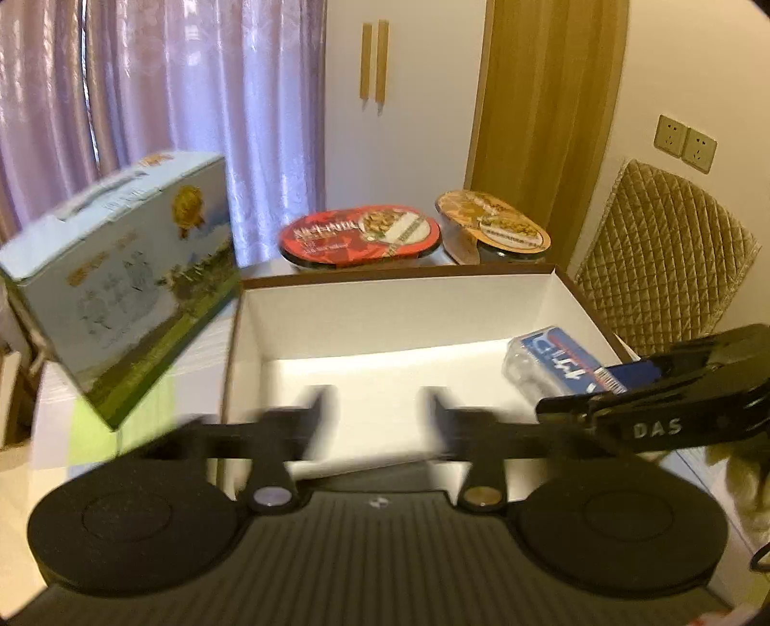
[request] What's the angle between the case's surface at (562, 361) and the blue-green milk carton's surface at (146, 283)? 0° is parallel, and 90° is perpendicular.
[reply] 87°.
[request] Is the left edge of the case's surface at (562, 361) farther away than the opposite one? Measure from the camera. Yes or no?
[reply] No.
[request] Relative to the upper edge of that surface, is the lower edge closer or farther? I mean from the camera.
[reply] Closer.
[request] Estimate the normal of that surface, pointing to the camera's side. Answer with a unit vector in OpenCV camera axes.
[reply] (0.10, -0.83, -0.55)
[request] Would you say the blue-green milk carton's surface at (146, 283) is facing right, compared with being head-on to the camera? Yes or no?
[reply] Yes.
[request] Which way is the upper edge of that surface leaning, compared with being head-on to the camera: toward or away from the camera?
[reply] Toward.
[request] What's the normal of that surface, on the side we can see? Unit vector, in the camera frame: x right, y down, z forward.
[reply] (0.94, 0.28, -0.18)
